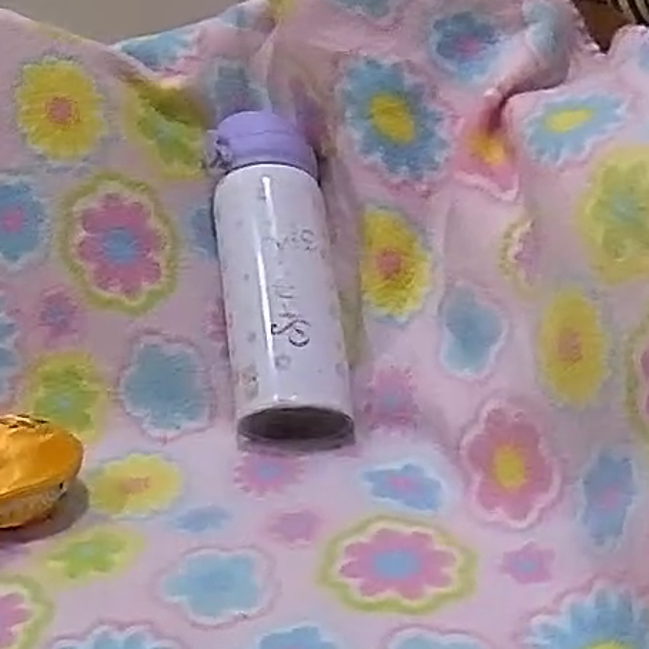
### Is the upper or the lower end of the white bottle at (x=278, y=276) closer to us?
lower

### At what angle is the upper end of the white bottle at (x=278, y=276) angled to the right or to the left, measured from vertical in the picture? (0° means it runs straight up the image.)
8° left

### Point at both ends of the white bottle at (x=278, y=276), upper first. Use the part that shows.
(x=253, y=112) and (x=297, y=442)

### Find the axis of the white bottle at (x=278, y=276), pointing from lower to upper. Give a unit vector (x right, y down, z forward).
x=-0.09, y=-0.89, z=0.44

